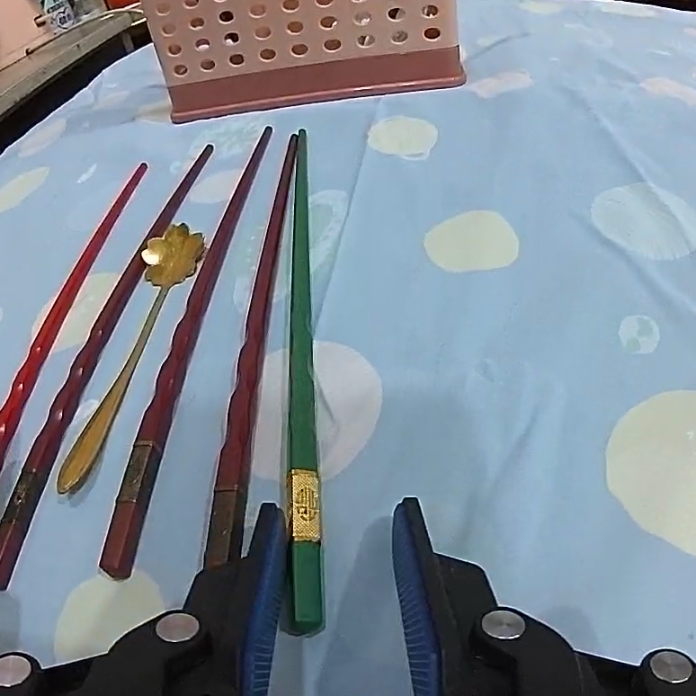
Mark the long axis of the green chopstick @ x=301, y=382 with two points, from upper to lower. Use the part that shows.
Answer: x=301, y=129 and x=307, y=634
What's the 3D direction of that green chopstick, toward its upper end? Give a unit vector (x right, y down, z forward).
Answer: [-0.06, -0.72, 0.70]
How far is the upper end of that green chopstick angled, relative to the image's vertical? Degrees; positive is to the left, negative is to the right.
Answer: 1
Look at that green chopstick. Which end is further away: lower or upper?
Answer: the upper end
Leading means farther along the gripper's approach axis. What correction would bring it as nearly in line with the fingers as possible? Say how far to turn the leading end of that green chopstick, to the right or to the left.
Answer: turn it 4° to the right
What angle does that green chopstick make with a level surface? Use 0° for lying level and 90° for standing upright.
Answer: 1°
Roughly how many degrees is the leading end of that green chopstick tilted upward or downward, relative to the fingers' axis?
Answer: 35° upward
